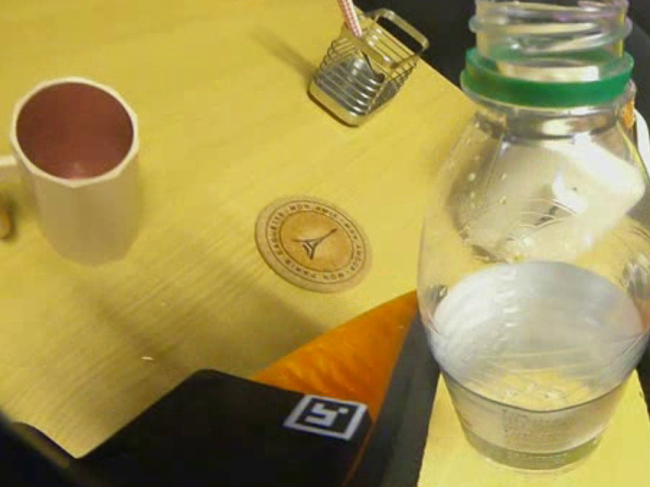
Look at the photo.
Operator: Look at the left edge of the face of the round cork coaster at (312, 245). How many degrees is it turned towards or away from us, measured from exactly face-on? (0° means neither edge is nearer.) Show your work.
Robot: Normal (right, down, forward): (0.26, -0.56, -0.79)
Result: 17 deg towards
